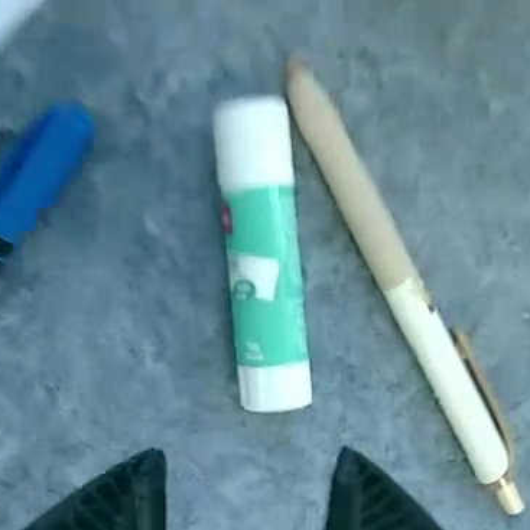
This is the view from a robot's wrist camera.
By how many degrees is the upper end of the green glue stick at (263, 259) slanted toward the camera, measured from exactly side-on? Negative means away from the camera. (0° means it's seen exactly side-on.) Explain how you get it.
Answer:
Ends: upper (250, 97); lower (276, 412)
Axis, lower to upper (right, down, forward): (-0.09, -1.00, 0.04)
Result: -3
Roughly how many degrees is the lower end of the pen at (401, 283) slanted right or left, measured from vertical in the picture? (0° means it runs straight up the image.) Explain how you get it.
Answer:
Ends: lower (522, 511); upper (286, 63)
Result: 28° right
